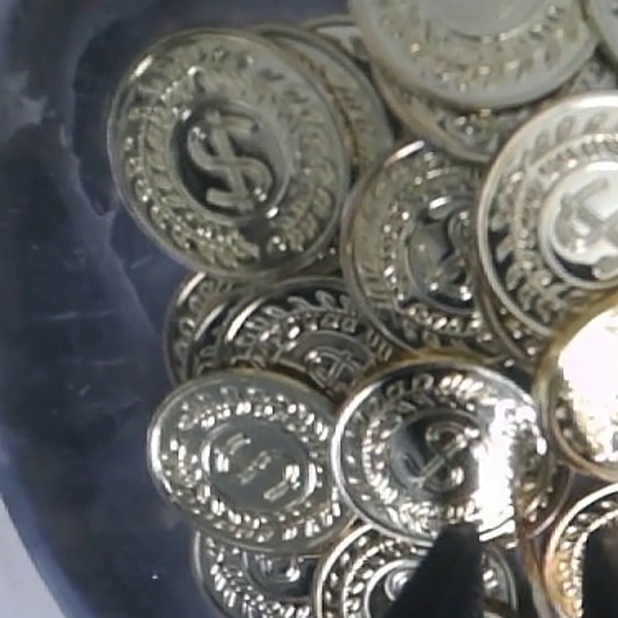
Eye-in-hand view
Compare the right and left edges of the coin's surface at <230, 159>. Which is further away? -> left
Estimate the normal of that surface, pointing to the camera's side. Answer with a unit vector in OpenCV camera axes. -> [-0.33, 0.23, -0.92]
